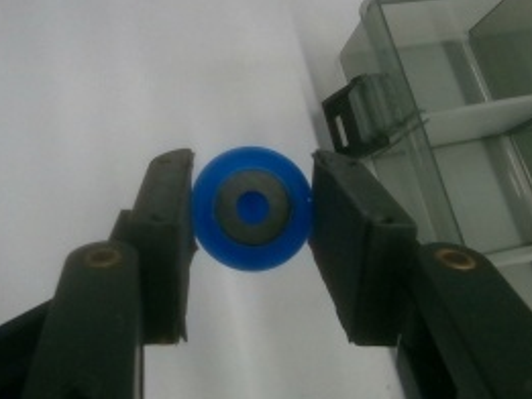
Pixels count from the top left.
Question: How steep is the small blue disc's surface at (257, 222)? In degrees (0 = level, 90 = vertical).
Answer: 23 degrees

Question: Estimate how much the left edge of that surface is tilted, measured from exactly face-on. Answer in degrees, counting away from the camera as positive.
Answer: -2

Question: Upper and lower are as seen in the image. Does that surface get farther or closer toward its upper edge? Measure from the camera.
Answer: closer

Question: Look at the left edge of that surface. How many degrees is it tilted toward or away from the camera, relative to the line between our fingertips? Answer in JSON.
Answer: {"direction": "away", "degrees": 5}

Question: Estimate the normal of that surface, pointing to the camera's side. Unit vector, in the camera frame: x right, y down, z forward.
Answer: x=0.05, y=0.13, z=-0.99

